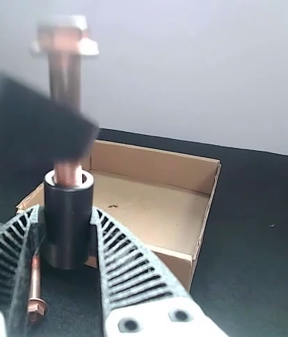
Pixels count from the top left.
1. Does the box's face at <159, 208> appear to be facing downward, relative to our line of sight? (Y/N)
N
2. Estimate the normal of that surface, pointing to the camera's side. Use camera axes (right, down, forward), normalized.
x=-0.01, y=-0.83, z=-0.56
